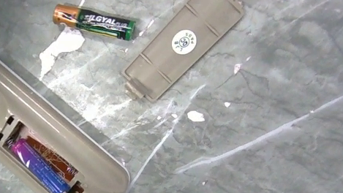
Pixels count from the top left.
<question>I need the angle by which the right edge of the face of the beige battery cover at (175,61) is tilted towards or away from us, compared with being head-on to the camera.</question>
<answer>2° away</answer>
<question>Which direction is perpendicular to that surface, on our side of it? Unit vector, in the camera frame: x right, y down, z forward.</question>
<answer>x=0.02, y=0.11, z=-0.99</answer>
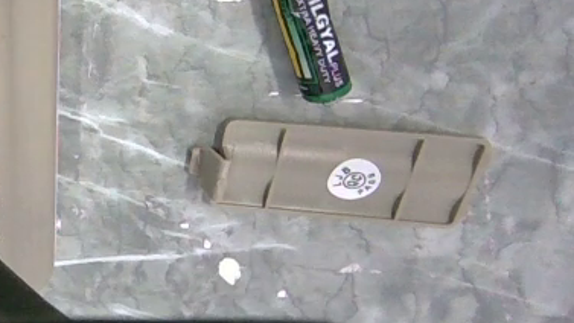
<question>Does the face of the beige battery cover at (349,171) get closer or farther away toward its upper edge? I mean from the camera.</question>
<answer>closer</answer>
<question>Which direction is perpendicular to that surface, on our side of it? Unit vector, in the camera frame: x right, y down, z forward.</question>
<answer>x=0.25, y=0.51, z=-0.82</answer>
